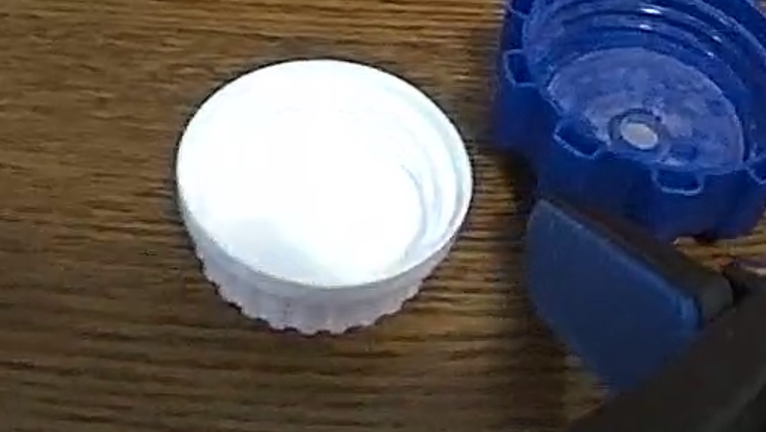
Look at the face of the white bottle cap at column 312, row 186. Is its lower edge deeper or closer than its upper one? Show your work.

Normal (right, down, forward): [0.11, -0.58, -0.81]
Result: Closer.

